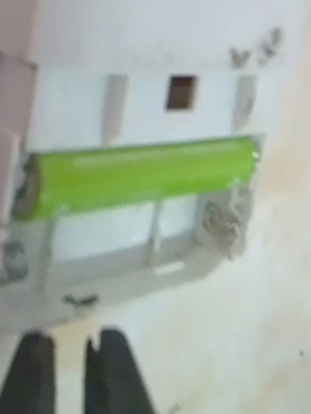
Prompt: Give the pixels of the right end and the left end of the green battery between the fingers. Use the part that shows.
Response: (260, 161) and (11, 192)

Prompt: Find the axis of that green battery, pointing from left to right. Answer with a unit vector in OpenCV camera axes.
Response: x=0.78, y=-0.12, z=0.62

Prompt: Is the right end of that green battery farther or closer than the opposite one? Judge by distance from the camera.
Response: farther

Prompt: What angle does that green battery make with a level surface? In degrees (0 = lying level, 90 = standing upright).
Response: 7°

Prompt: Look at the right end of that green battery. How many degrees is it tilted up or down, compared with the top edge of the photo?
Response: 7° up

